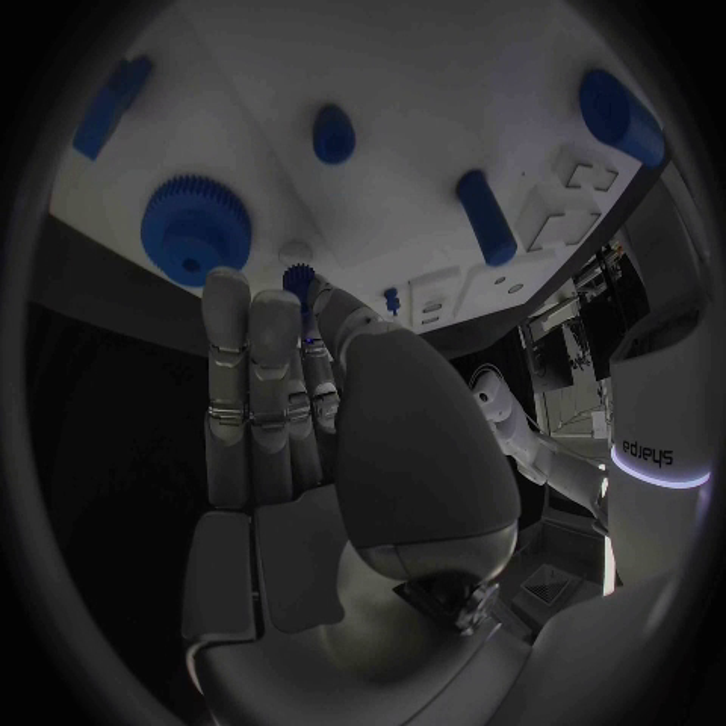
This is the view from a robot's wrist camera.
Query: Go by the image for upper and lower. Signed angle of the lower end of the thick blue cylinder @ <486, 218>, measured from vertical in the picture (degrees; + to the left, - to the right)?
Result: -23
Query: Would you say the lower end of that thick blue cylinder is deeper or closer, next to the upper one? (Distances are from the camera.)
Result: closer
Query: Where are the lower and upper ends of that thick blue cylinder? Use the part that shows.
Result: <504, 263> and <465, 175>
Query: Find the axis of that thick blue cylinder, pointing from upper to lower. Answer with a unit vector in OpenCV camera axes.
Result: x=0.22, y=0.97, z=-0.14
